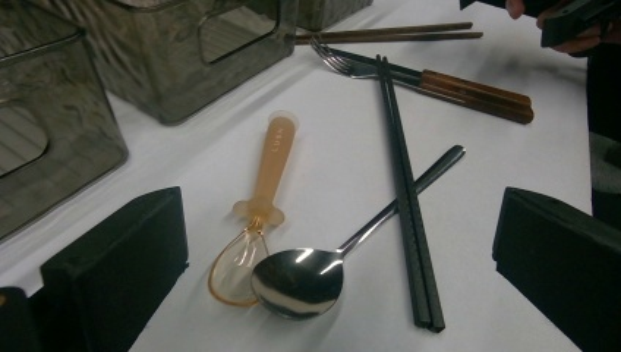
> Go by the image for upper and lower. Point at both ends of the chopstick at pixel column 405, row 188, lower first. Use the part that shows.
column 430, row 332 and column 382, row 55
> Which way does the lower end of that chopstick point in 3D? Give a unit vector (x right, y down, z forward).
x=-0.06, y=0.75, z=-0.66
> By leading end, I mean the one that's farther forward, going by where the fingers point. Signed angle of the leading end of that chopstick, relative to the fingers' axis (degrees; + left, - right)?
-4
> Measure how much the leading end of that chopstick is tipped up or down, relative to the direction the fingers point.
31 deg up
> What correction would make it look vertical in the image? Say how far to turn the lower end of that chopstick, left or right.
turn it 10 deg left
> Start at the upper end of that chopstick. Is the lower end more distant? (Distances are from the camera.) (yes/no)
no
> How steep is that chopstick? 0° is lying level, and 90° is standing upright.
0 deg
